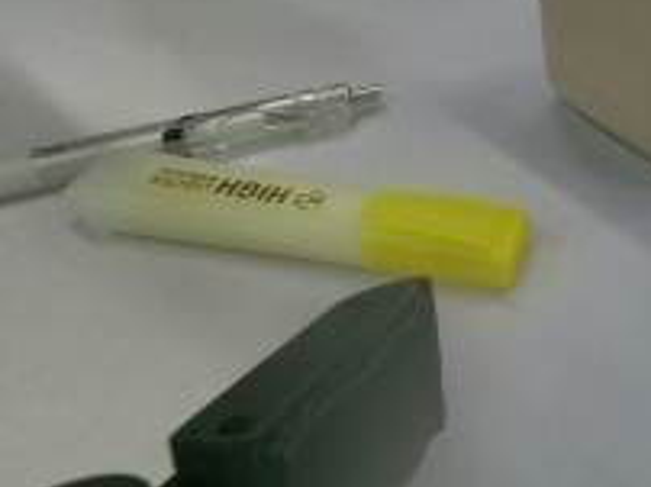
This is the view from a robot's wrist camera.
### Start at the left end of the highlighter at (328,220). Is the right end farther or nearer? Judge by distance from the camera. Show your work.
Ends: right (527,251); left (70,180)
Axis, left to right (right, down, forward): [0.88, 0.15, -0.46]
Result: Nearer

